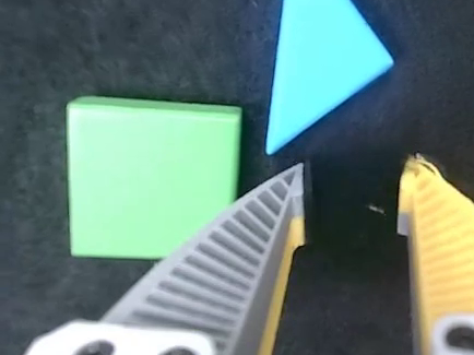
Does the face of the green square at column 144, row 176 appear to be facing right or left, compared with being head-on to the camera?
Left.
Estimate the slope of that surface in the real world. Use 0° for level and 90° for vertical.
1 deg.
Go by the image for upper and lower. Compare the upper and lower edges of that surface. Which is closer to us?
The upper edge.
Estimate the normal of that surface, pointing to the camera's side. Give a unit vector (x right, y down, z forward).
(-0.12, 0.39, -0.91)
